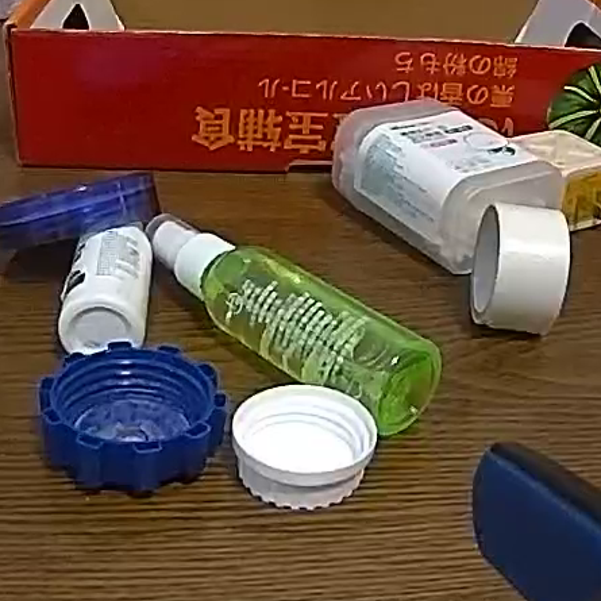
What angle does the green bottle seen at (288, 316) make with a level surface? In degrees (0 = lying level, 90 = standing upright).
1°.

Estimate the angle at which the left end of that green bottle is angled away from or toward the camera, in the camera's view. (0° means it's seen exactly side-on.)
41° away.

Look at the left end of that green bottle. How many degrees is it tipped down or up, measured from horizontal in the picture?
31° up.

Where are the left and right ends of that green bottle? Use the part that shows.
(147, 230) and (428, 401)

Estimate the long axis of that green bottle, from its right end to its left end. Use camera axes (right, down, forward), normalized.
x=-0.67, y=-0.39, z=0.63

